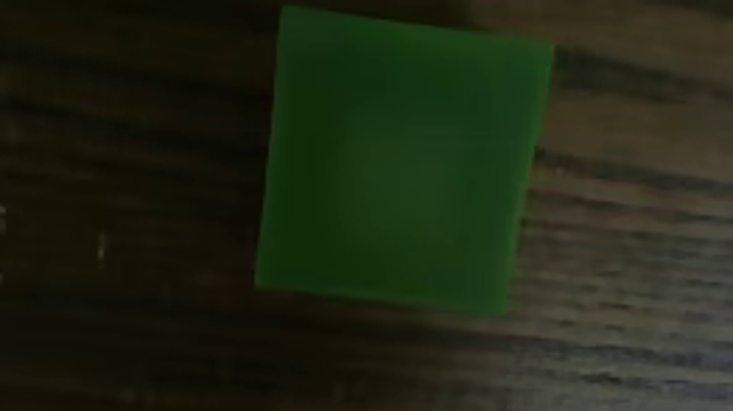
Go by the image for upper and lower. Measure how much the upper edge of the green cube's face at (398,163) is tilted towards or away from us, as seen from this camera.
2 deg towards

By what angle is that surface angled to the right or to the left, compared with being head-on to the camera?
4 deg right

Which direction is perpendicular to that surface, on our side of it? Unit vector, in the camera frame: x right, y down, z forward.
(0.03, 0.07, -1.00)

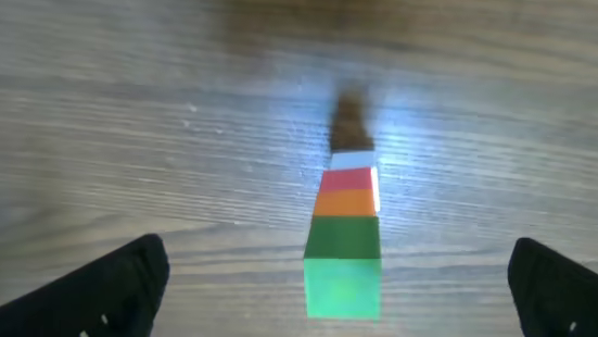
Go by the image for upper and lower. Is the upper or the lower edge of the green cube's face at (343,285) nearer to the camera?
upper

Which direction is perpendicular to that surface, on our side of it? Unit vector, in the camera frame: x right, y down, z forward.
(-0.24, 0.37, -0.90)

